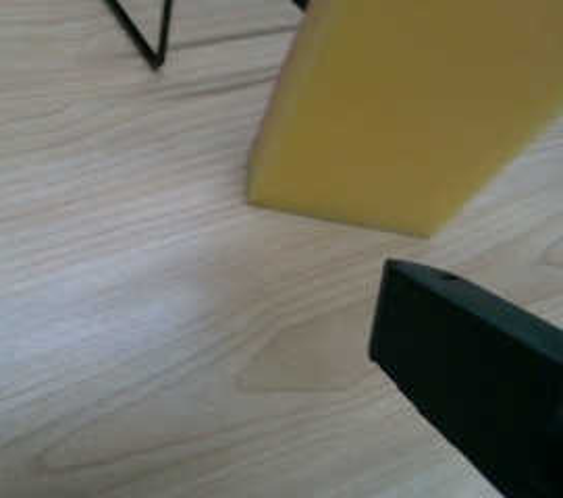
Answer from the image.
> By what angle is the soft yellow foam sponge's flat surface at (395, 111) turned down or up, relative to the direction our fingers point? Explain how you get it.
Normal (right, down, forward): [0.02, 0.78, -0.62]
Fingers: [-0.32, -0.30, 0.90]
Result: 35° down
